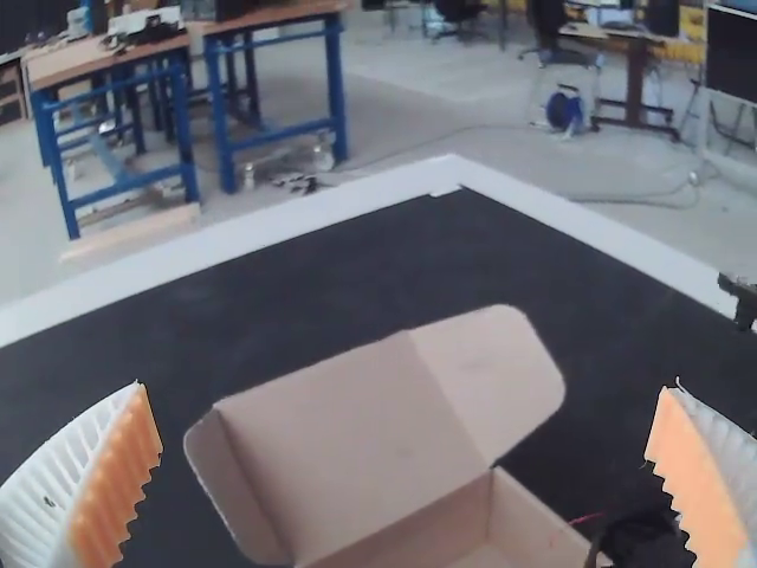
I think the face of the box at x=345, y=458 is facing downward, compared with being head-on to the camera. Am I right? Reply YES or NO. NO
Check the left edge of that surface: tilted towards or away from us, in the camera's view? Towards us.
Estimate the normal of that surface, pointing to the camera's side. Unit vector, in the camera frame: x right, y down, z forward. (0.24, -0.50, -0.83)
